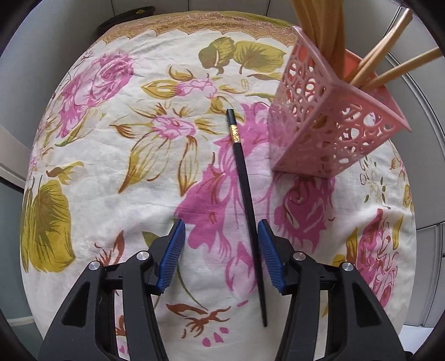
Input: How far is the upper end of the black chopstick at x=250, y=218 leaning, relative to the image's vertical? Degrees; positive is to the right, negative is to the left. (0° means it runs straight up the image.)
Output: -9
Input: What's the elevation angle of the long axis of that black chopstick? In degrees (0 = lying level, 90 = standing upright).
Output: 0°
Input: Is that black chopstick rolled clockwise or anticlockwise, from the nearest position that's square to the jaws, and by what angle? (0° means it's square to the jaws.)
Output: 10° anticlockwise
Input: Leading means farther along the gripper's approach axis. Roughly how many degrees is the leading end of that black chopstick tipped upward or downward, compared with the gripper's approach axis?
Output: 57° up
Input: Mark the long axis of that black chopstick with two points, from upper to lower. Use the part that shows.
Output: x=229, y=108 and x=265, y=327
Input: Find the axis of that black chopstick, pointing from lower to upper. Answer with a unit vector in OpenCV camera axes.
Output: (-0.14, -0.94, 0.31)
